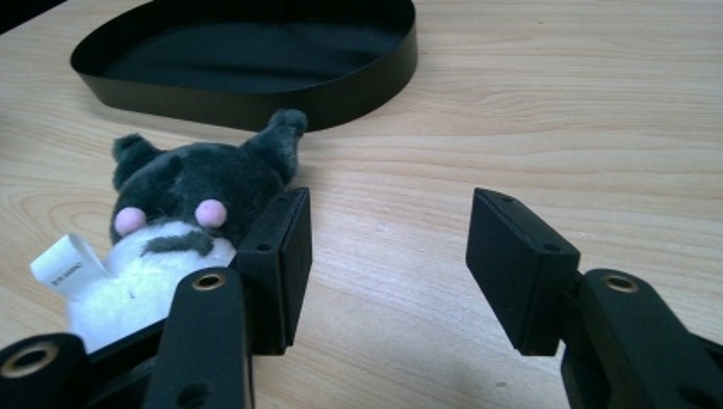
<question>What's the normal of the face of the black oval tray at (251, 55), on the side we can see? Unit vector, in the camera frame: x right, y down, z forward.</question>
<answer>x=-0.17, y=-0.63, z=-0.76</answer>
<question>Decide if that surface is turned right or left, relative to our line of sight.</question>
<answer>Left</answer>
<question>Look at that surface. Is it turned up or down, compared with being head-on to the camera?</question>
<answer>Up</answer>
